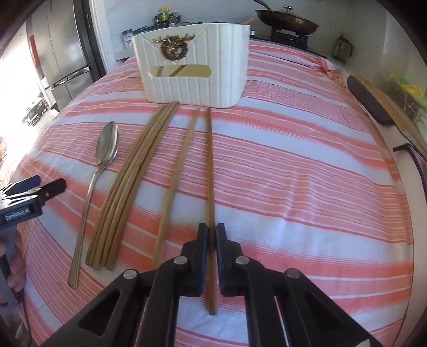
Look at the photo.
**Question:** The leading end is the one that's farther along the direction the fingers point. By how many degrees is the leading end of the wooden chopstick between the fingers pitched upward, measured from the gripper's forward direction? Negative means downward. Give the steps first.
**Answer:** Ends: upper (209, 107); lower (213, 315)
Axis, lower to upper (right, down, forward): x=-0.03, y=-0.81, z=0.58
Fingers: x=-0.02, y=-0.19, z=0.98
Result: 43

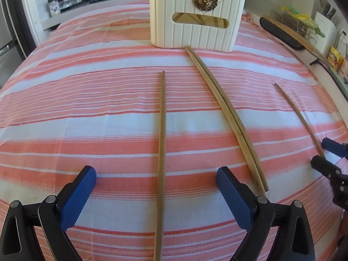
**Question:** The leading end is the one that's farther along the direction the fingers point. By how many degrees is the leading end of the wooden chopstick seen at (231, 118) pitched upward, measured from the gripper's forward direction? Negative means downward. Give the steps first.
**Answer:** Ends: upper (186, 47); lower (262, 197)
Axis, lower to upper (right, down, forward): x=-0.23, y=-0.83, z=0.51
Fingers: x=-0.14, y=-0.29, z=0.95
Result: 41

